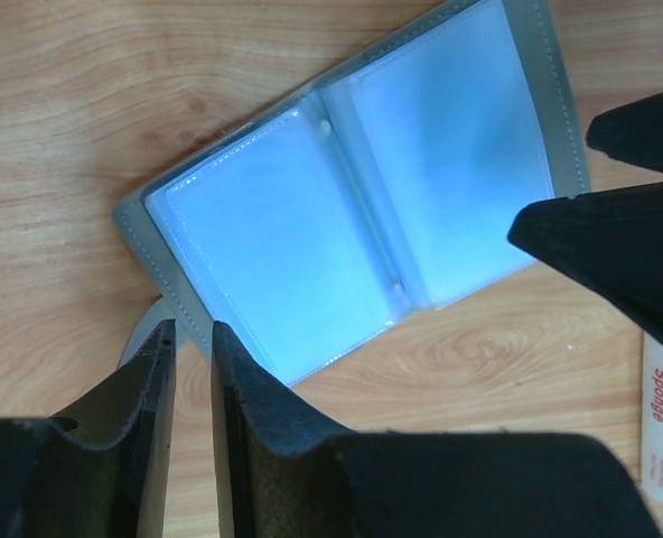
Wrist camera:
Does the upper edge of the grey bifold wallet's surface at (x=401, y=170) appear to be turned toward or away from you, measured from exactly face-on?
toward
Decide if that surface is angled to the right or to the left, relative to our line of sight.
right
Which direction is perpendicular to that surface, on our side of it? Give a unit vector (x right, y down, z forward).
(0.35, 0.35, -0.87)
